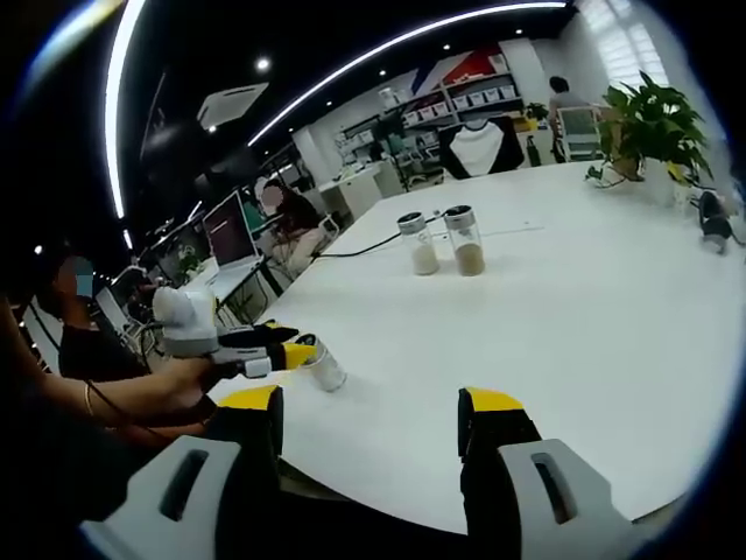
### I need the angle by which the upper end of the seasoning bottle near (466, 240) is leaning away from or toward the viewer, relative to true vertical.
3 degrees away

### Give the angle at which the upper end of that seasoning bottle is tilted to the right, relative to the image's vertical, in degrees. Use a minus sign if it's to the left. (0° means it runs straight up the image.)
-14

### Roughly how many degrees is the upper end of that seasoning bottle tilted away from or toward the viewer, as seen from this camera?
24 degrees toward

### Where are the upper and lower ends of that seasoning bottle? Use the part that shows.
(456, 206) and (473, 275)

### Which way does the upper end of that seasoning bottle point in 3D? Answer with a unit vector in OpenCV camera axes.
(-0.37, -0.83, -0.43)

